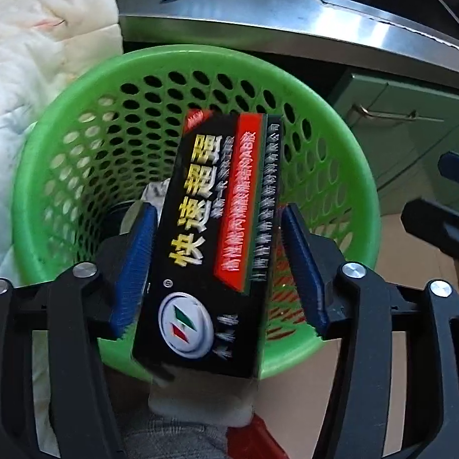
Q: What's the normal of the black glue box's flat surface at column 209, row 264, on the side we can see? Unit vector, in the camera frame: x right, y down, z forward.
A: x=-0.03, y=-0.29, z=-0.96
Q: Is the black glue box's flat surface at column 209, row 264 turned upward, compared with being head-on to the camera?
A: yes
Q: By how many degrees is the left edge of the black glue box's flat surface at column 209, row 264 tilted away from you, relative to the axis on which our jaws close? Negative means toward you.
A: 4
